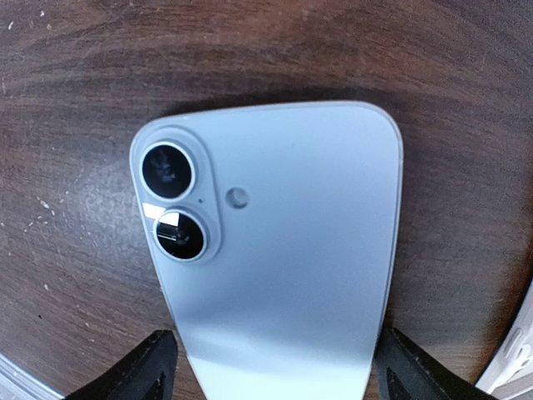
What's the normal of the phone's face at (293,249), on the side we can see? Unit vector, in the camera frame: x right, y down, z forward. (-0.10, 0.34, -0.94)
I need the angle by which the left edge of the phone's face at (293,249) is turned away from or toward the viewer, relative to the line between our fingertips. Away by 5 degrees.
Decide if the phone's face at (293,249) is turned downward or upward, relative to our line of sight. Down.
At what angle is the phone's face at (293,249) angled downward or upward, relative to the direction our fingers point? Up by 4 degrees.
